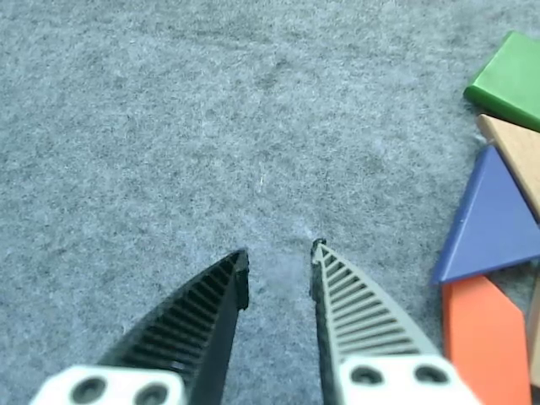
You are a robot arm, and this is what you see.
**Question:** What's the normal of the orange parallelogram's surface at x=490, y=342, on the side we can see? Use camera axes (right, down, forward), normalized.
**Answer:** (-0.11, -0.40, -0.91)

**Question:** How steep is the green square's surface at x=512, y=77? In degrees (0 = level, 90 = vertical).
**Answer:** 0 degrees

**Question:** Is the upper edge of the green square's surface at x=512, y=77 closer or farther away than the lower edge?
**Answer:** farther away

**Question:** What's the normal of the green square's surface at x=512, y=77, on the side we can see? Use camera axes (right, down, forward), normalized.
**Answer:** (-0.18, -0.31, -0.93)

